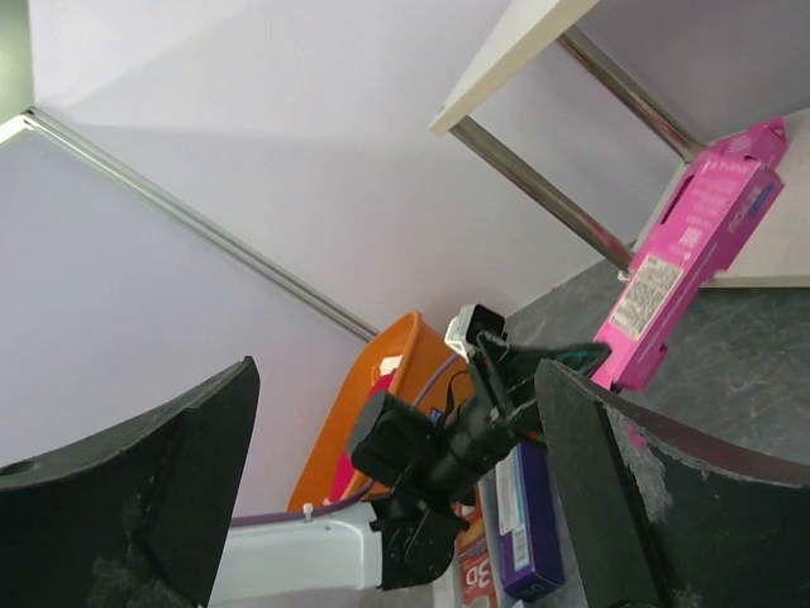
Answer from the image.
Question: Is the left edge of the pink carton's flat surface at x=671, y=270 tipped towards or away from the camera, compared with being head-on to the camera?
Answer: away

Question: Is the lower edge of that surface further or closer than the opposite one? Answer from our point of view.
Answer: closer

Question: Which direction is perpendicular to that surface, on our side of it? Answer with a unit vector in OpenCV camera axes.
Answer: x=-0.81, y=-0.31, z=-0.50

